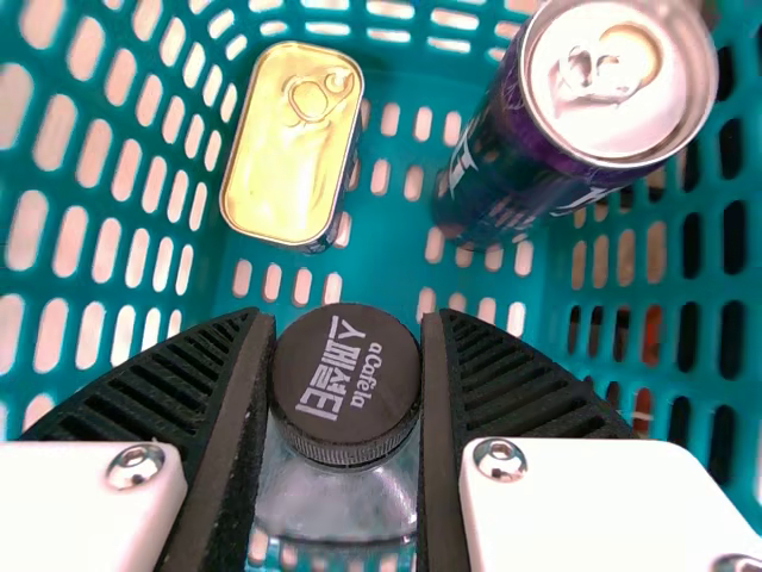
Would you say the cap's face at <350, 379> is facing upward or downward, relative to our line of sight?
upward

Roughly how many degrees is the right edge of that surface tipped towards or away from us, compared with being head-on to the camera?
4 degrees towards us

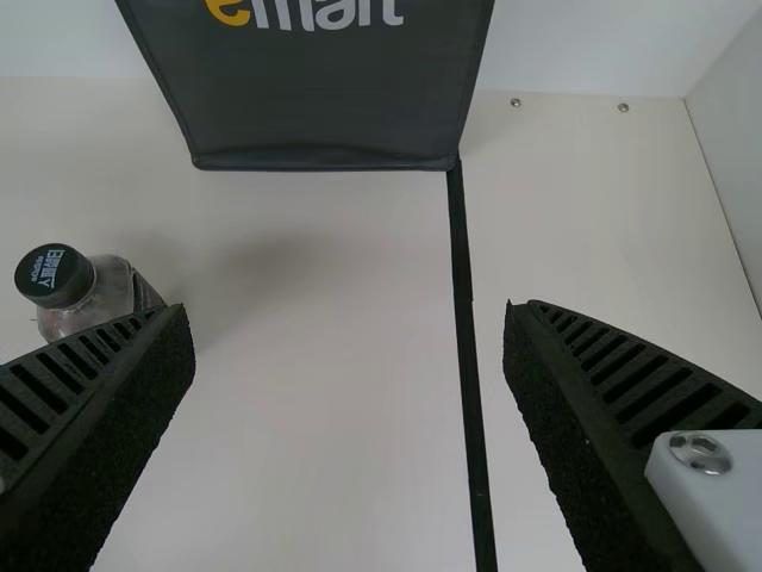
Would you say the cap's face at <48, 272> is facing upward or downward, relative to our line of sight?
upward

